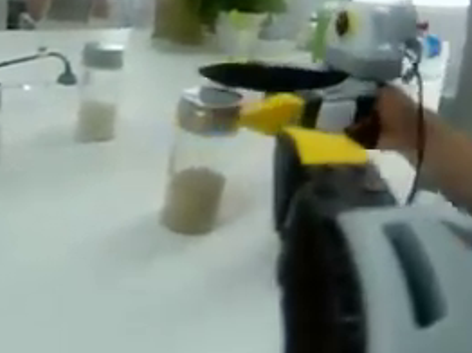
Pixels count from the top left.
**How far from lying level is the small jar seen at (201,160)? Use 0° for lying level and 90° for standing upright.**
89 deg.

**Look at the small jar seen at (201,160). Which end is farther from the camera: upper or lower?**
Lower.

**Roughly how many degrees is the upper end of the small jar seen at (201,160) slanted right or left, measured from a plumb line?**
0 deg.

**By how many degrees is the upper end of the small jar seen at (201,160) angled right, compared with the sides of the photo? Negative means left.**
11

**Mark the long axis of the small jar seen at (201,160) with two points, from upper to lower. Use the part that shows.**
(213,86) and (184,233)

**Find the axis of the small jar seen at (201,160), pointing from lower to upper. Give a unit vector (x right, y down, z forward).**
x=0.17, y=-0.85, z=-0.49

